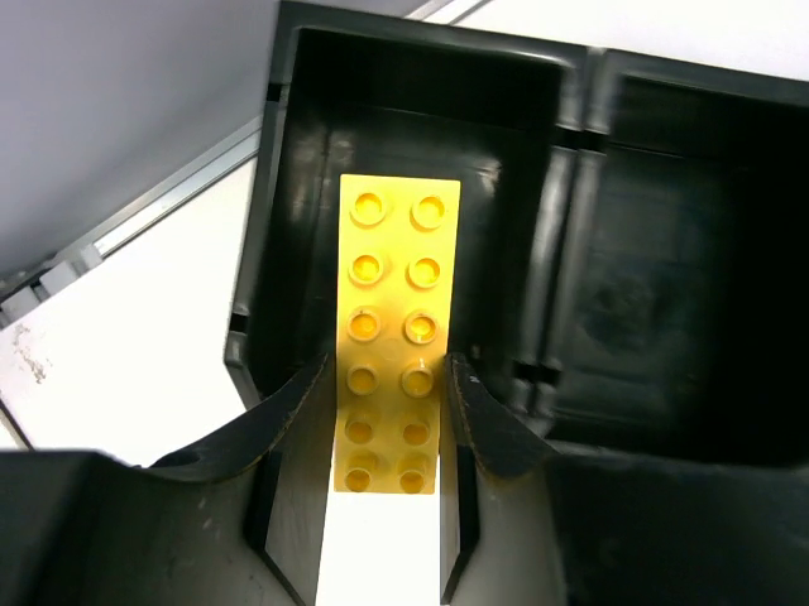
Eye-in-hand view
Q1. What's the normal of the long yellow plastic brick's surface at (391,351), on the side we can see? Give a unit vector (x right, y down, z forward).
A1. [0.03, 0.19, -0.98]

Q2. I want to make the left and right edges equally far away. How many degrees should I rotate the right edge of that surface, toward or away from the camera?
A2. 0°

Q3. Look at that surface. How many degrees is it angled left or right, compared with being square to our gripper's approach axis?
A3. right by 2°

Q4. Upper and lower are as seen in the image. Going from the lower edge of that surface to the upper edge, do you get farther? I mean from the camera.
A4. no

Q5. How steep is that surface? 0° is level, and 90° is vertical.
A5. 9°

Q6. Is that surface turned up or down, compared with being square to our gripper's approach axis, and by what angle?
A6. up by 39°

